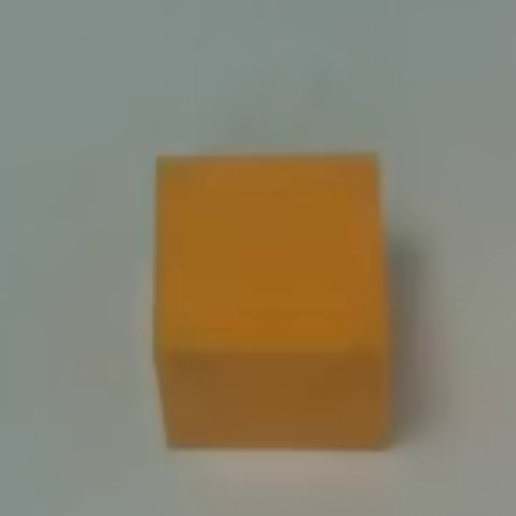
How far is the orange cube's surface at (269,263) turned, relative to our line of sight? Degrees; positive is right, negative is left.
0

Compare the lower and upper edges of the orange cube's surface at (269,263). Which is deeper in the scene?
The upper edge.

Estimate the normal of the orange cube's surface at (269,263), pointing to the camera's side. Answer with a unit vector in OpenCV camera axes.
[-0.01, -0.50, -0.86]

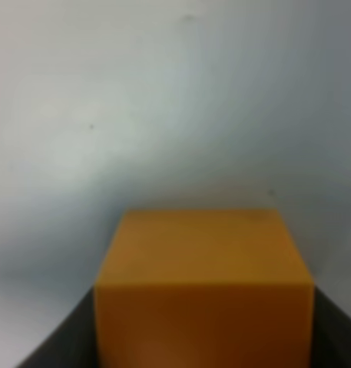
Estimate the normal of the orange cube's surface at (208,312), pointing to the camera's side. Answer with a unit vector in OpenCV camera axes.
[0.00, 0.21, -0.98]

